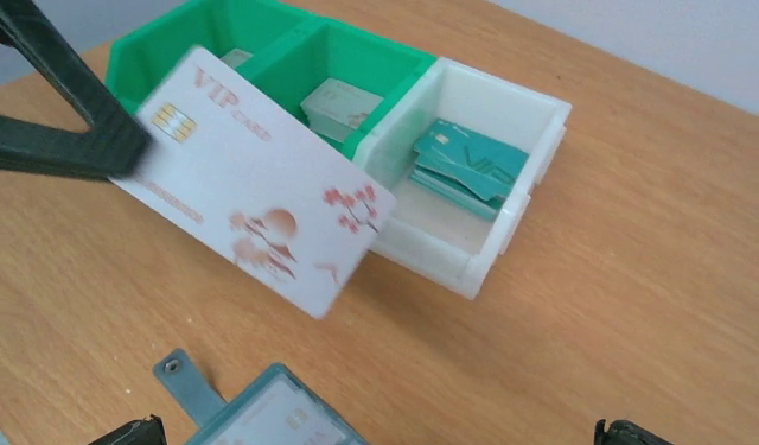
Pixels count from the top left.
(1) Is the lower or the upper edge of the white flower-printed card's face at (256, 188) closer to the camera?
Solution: the lower edge
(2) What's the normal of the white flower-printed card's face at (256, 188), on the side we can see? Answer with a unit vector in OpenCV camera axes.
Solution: (0.32, -0.18, -0.93)
